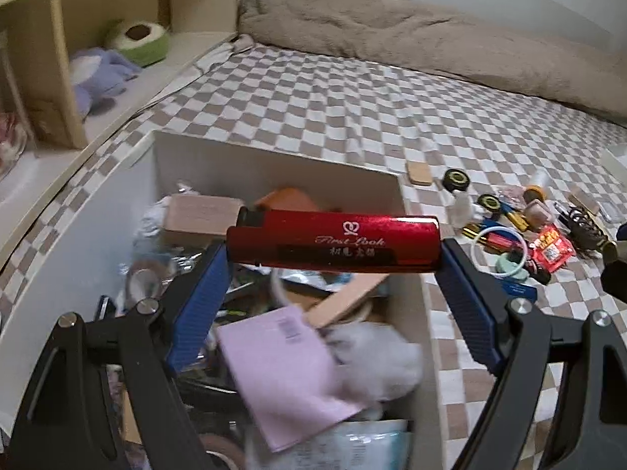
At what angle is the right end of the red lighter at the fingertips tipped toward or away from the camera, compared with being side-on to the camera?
0°.
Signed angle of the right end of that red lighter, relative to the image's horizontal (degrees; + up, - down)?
-4
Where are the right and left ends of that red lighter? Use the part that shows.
[441, 247] and [226, 234]
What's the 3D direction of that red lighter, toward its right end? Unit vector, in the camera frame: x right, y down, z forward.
x=1.00, y=0.07, z=-0.07
